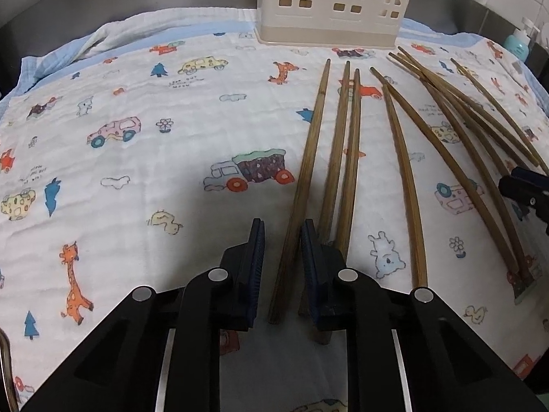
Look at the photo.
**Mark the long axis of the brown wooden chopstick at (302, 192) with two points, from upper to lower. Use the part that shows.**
(327, 58) and (272, 323)

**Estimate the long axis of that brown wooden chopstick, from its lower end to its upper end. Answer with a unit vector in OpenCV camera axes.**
(0.23, -0.85, 0.48)

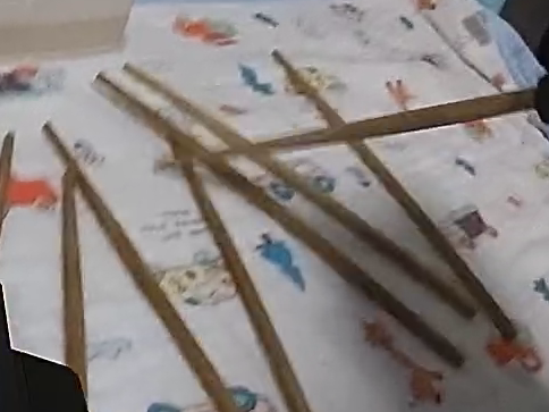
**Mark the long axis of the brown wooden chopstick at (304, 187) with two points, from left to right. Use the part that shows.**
(124, 66) and (474, 315)

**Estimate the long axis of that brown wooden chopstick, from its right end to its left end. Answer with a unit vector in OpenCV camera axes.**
(-0.82, -0.57, 0.06)

